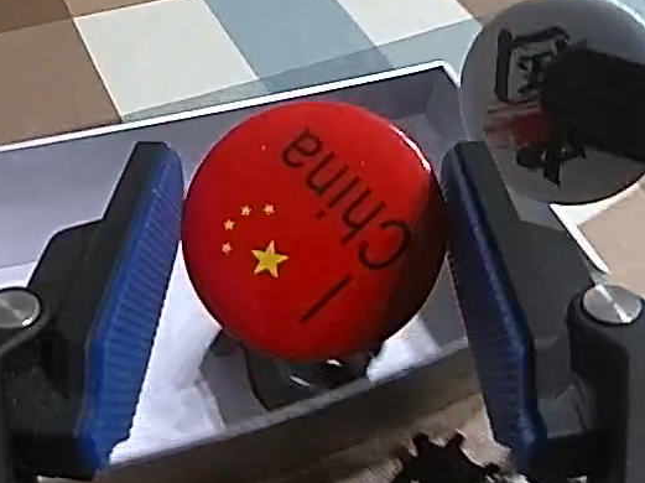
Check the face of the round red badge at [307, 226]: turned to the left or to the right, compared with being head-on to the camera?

left

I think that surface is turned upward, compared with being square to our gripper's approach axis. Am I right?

yep

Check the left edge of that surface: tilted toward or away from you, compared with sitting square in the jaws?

away

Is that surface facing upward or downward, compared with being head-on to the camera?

up

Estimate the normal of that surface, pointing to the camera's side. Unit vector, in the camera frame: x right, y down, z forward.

x=-0.15, y=-0.16, z=-0.98

